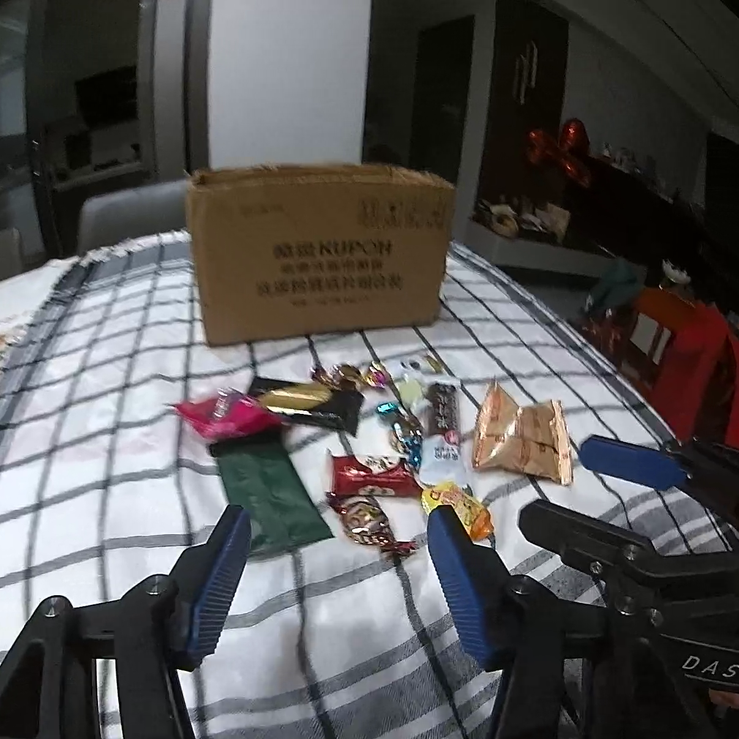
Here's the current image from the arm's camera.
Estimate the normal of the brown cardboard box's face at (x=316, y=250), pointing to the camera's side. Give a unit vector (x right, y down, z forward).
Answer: [0.31, 0.60, -0.74]
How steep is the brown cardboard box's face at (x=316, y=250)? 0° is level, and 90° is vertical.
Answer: 89°.
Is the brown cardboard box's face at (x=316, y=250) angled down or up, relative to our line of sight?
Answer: Down.
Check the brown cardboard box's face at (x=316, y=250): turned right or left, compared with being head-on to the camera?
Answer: Right.
